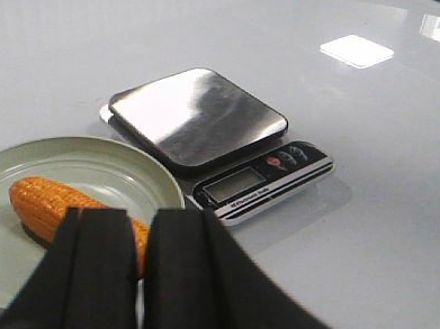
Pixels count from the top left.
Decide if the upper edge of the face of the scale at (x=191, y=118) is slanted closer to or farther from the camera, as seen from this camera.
Farther.
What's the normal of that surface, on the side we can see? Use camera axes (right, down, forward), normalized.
[0.11, -0.78, -0.62]
